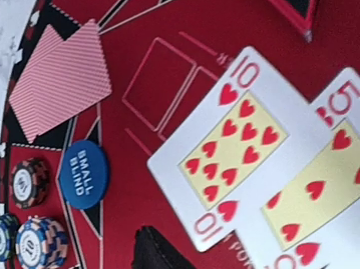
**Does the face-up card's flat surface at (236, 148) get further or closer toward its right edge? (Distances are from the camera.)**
Closer

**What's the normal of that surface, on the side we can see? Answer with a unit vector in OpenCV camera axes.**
(-0.54, -0.06, -0.84)

